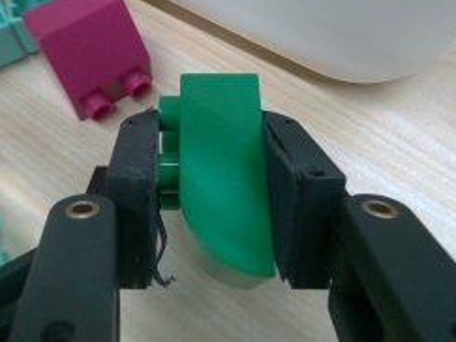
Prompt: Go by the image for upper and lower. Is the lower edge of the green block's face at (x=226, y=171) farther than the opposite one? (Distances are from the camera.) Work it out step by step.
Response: Normal (right, down, forward): (0.05, -0.38, -0.92)
Result: no

